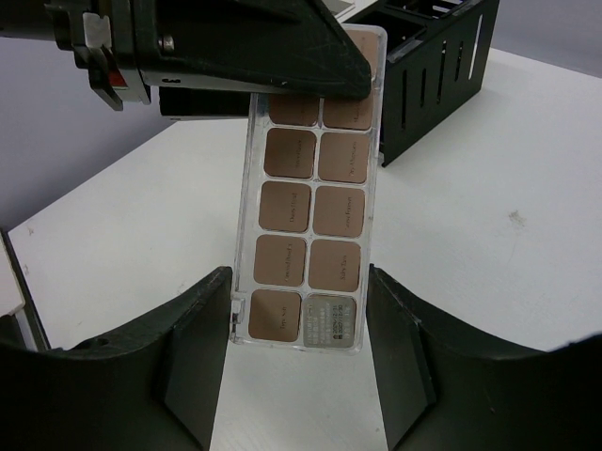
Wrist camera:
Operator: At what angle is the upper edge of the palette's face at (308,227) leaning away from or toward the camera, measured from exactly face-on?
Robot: Away by 2°.
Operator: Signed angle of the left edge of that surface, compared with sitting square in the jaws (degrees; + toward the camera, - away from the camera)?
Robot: -3
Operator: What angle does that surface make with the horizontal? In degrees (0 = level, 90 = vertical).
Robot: 35°.
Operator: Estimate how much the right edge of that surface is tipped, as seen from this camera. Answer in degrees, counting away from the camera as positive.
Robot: -2
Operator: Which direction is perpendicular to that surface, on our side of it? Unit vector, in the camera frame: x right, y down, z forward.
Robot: (-0.06, -0.04, -1.00)
